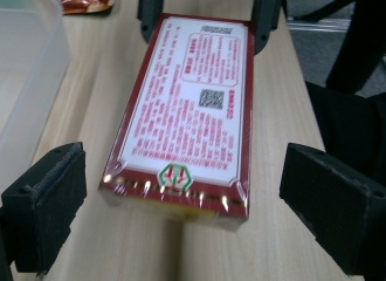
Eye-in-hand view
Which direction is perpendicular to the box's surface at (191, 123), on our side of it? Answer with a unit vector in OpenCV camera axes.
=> (0.06, -0.49, -0.87)
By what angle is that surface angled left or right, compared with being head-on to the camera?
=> 3° right.
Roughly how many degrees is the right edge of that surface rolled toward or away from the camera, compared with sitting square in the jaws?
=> 3° toward the camera.
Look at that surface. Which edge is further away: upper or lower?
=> The upper edge.
